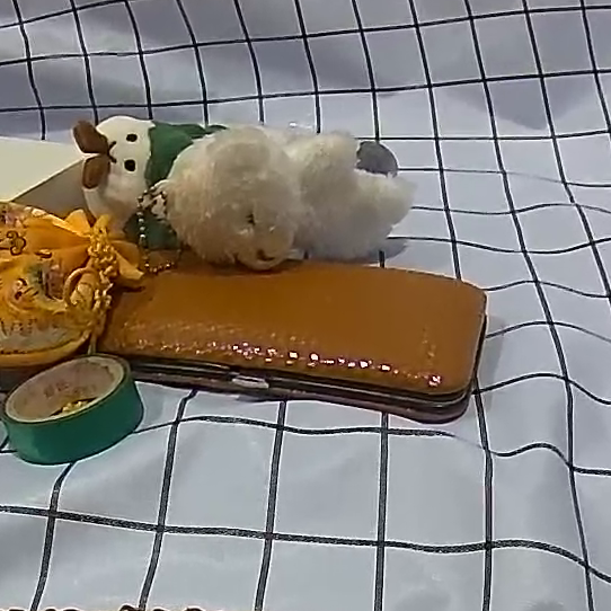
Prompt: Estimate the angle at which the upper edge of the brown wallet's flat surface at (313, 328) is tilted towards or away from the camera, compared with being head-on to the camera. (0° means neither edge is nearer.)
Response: 54° away.

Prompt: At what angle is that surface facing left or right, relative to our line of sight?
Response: 2° left.

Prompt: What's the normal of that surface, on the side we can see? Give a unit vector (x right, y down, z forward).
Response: x=-0.03, y=-0.82, z=-0.57

